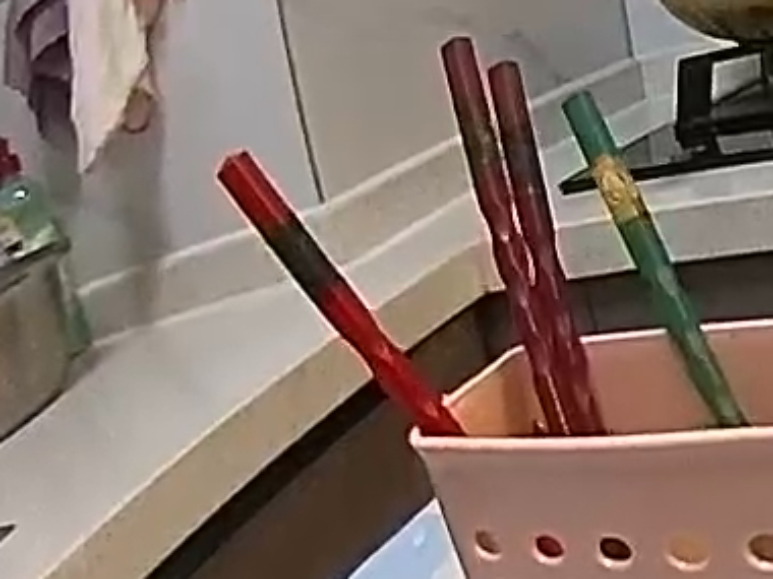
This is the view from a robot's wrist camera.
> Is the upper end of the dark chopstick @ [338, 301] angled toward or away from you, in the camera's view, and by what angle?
4° toward.
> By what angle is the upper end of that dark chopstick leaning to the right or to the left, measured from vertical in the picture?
38° left.
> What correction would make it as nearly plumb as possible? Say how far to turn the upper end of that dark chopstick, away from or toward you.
Turn it 8° toward me.
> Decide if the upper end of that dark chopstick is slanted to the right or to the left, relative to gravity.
Left.
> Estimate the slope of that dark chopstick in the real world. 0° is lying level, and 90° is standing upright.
67°.
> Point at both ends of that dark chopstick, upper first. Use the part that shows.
[228, 157] and [454, 443]
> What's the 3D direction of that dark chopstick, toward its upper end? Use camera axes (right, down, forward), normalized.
x=-0.64, y=-0.76, z=-0.08
